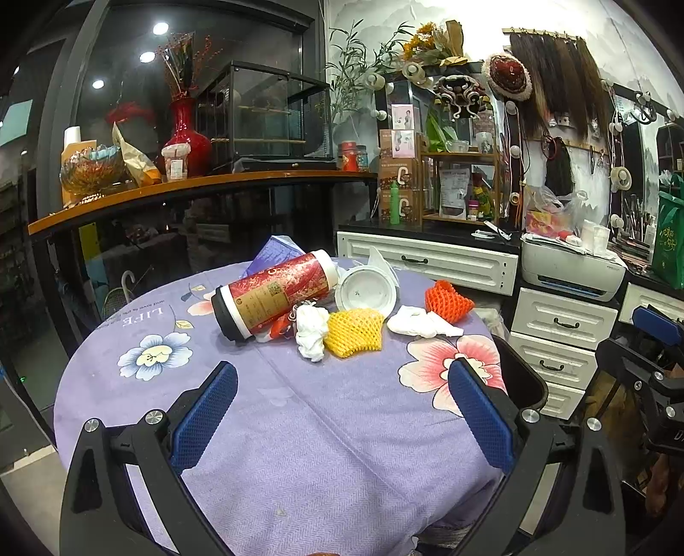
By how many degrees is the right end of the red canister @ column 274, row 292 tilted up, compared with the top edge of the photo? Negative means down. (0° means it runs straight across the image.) 28
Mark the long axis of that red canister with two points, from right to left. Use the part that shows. column 332, row 262 and column 217, row 322
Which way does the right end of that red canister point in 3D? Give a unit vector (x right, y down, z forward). x=0.82, y=-0.44, z=0.37
